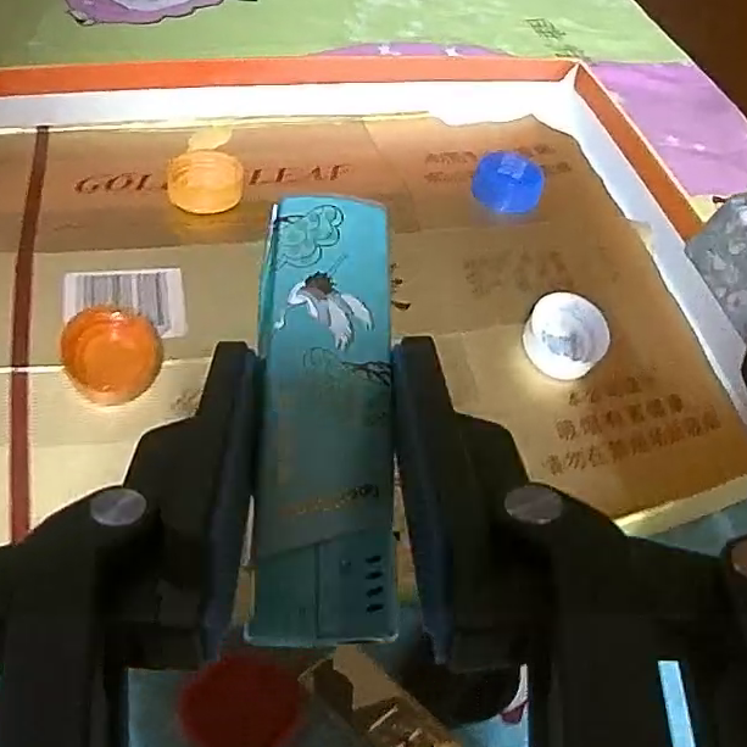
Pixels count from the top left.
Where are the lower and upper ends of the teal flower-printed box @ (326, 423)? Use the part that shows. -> (325, 647) and (327, 196)
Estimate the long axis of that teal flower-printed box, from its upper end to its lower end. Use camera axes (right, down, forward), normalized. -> (0.03, 0.92, -0.39)
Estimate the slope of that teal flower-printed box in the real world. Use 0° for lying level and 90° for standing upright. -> 12°.
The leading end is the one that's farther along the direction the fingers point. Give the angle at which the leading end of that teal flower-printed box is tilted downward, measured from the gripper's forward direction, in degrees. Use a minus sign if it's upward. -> -36
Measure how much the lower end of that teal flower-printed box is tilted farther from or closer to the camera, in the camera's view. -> 21° closer to the camera.
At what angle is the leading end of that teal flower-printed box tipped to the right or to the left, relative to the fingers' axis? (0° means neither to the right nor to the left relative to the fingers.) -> 0°.
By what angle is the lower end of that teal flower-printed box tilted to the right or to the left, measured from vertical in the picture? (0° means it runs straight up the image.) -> 0°.
